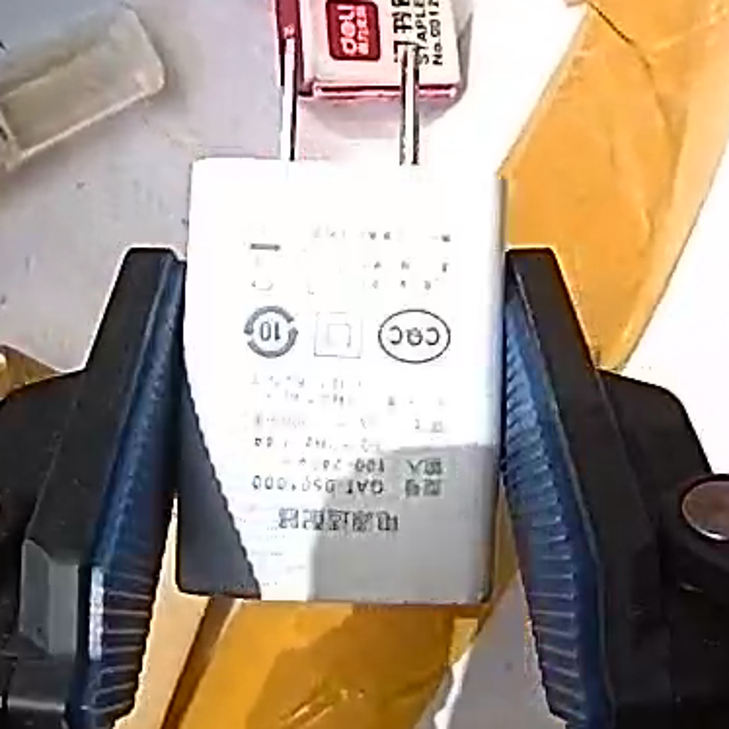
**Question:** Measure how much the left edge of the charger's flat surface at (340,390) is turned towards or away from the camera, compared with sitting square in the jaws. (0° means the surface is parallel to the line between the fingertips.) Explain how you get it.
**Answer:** Normal (right, down, forward): x=0.01, y=0.07, z=-1.00
Line between the fingertips: x=1.00, y=0.00, z=0.04
Result: away from the camera by 2 degrees

